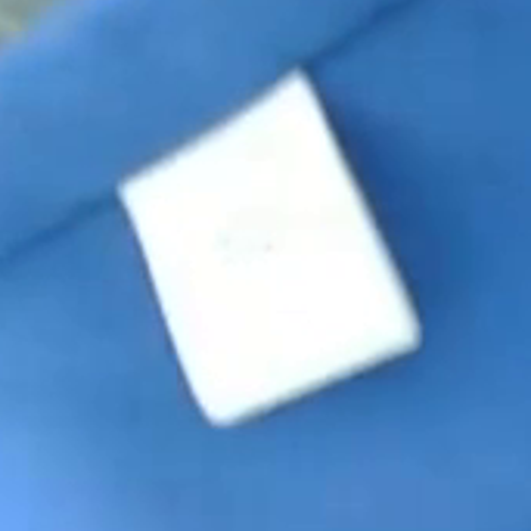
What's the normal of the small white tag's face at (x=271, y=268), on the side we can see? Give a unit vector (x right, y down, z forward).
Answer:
(-0.28, 0.41, -0.87)
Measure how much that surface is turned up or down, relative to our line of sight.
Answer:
Down by 26°
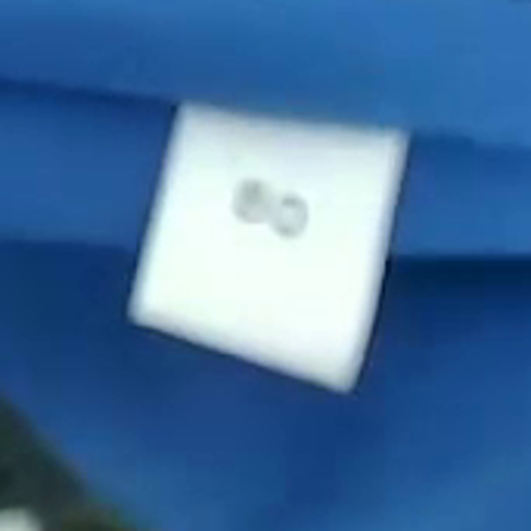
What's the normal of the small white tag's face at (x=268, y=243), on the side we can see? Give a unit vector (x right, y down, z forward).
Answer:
(0.16, 0.37, -0.92)
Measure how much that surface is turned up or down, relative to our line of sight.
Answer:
Down by 21°
